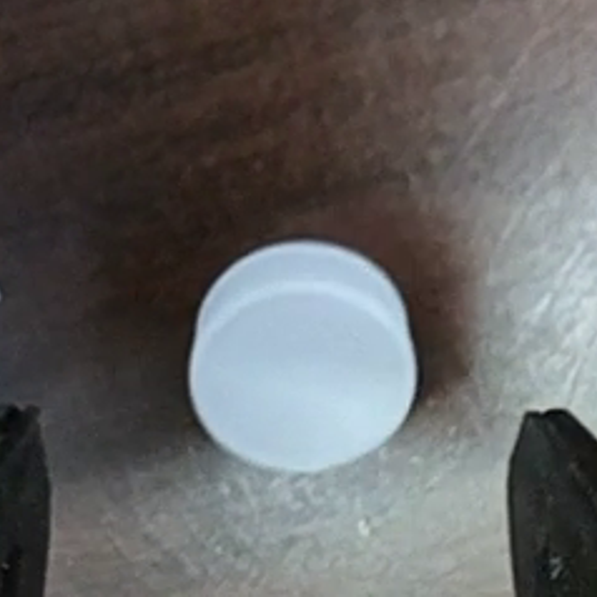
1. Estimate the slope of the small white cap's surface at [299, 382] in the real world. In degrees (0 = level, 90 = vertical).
0°
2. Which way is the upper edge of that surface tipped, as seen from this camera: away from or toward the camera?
toward
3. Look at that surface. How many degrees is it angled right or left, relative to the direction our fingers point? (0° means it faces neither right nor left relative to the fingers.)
1° left
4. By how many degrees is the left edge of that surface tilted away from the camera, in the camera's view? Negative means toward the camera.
0
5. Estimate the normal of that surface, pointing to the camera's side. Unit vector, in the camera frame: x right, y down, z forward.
[0.00, 0.40, -0.92]
